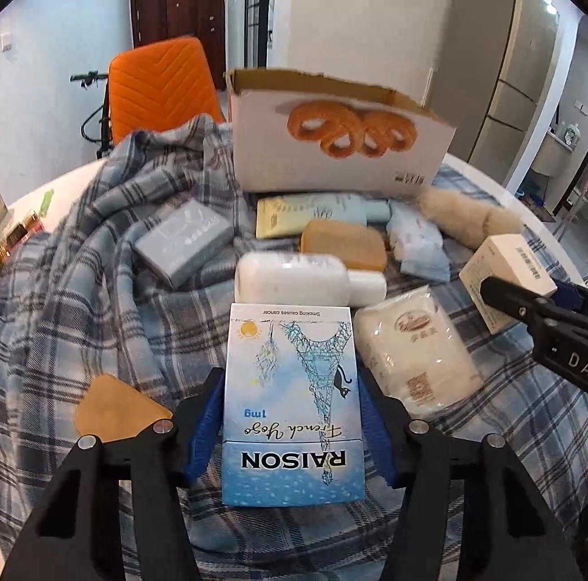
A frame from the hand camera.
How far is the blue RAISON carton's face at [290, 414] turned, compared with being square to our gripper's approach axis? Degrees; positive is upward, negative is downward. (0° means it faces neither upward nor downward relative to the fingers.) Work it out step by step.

Normal (right, down, forward): [0.08, -0.51, -0.85]
Fingers: [-0.02, -0.22, 0.97]
Result: 44

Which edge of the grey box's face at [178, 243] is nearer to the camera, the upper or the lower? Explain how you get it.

Normal (right, down, forward): [0.17, -0.52, -0.84]
Result: Lower

